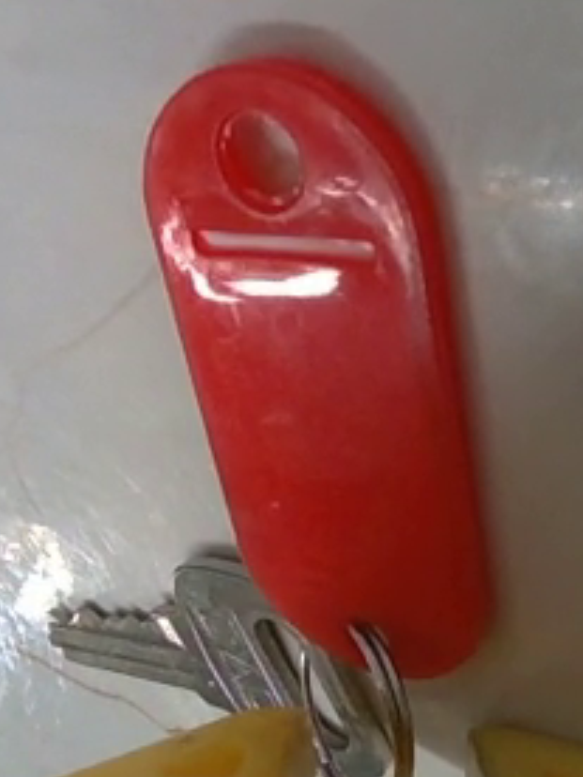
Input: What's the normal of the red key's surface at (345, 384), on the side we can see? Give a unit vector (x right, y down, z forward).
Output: (-0.52, 0.49, -0.70)
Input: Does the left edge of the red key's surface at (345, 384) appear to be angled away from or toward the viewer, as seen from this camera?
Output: away from the viewer
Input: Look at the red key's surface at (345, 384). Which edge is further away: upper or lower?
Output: the lower edge
